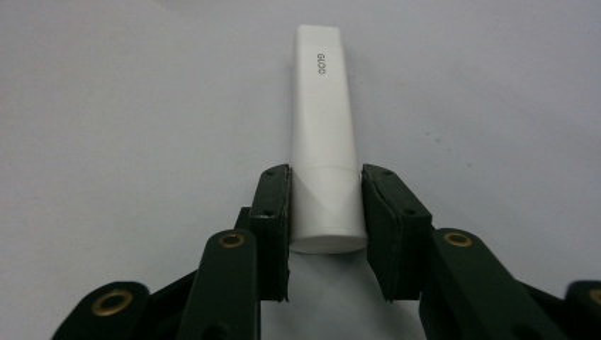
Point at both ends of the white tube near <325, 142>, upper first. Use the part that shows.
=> <318, 24> and <331, 253>
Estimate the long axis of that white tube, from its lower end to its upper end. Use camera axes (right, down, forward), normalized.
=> [-0.01, -0.88, 0.47]
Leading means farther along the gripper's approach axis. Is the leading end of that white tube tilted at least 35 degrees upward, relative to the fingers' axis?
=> yes
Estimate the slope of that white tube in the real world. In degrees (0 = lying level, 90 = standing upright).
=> 2 degrees
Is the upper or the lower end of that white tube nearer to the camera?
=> the lower end
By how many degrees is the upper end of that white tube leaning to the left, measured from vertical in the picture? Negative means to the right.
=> 3
